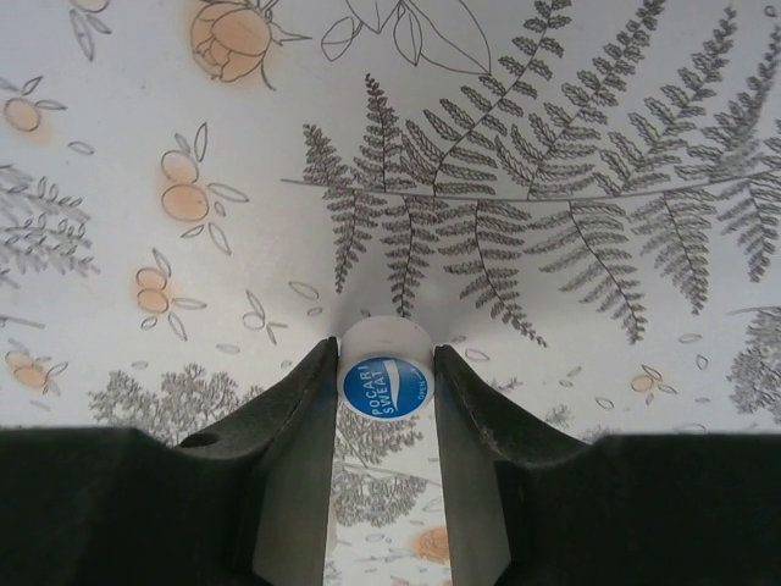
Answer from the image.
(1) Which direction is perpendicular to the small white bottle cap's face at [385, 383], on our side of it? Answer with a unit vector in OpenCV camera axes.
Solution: (-0.02, 0.50, -0.87)
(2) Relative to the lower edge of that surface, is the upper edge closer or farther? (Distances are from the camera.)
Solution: Closer
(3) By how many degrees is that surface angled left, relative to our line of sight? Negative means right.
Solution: 2
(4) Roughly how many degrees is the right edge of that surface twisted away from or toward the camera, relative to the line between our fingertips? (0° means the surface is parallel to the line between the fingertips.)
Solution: 1° toward the camera
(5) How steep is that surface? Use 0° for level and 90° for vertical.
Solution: 2°
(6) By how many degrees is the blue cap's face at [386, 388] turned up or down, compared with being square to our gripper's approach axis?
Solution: 19° up
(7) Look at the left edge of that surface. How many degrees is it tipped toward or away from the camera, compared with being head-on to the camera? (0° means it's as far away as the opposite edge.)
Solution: 2° away from the camera
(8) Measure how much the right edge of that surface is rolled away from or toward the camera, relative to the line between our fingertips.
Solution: 0°
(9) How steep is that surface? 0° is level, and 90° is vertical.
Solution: 2°
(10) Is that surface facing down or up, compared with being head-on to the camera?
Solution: Down
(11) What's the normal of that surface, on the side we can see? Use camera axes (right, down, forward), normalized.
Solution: (-0.02, 0.51, -0.86)
